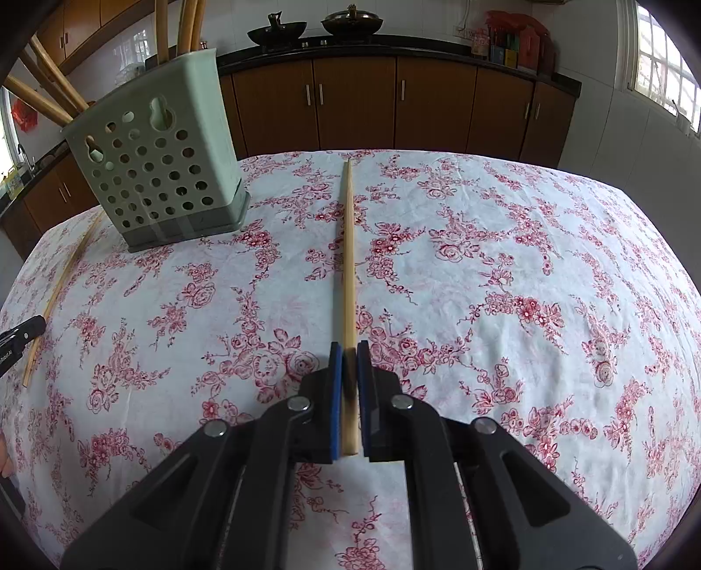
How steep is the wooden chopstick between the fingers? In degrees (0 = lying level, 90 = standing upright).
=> 0 degrees.
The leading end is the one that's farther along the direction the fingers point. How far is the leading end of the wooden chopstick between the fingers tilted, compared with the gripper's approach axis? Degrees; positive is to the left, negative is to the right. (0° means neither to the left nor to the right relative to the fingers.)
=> 0
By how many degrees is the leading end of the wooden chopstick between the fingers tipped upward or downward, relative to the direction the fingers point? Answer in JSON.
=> {"direction": "up", "degrees": 36}
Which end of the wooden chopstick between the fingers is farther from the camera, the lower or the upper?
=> The upper end.
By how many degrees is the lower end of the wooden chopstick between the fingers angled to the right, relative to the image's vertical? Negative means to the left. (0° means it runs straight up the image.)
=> 0
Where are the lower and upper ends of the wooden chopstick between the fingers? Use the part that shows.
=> 351,454 and 348,159
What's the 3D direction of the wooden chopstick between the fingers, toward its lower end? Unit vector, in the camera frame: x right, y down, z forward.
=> x=0.01, y=0.77, z=-0.64
